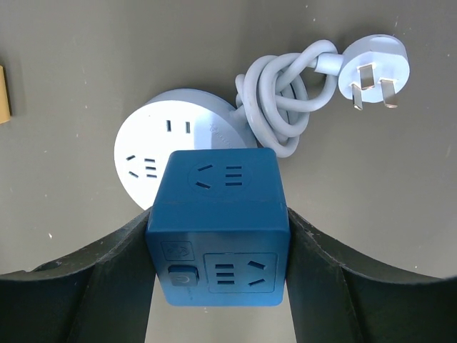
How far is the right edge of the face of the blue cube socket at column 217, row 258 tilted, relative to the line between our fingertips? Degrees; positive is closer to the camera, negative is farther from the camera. 2
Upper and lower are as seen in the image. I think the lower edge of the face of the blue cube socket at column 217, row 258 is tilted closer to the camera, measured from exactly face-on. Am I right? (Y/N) N
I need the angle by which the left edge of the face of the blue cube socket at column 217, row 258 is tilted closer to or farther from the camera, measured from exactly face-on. farther from the camera by 5 deg
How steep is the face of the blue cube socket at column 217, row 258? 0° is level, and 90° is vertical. 8 deg
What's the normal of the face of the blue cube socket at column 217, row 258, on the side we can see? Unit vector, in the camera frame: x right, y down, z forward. (-0.03, 0.52, -0.86)
